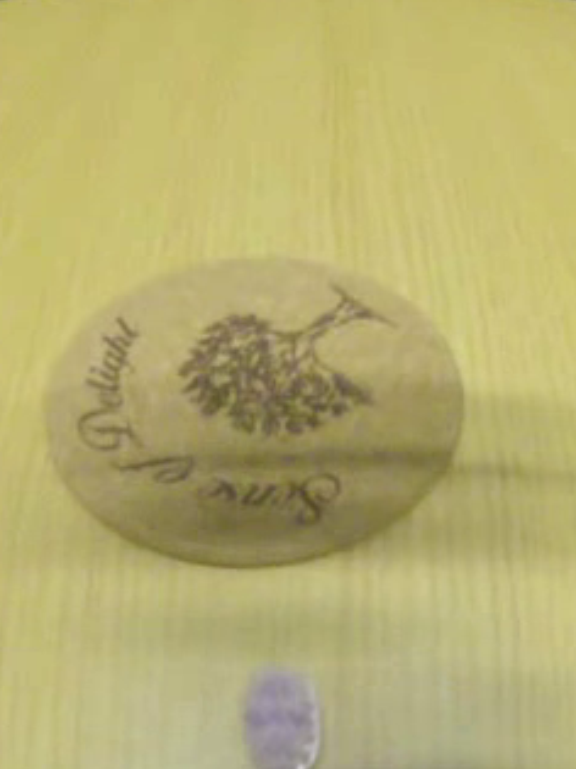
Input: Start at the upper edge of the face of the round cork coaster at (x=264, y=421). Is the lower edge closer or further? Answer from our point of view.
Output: closer
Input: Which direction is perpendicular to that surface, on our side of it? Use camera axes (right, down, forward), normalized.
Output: x=0.01, y=-0.62, z=-0.78
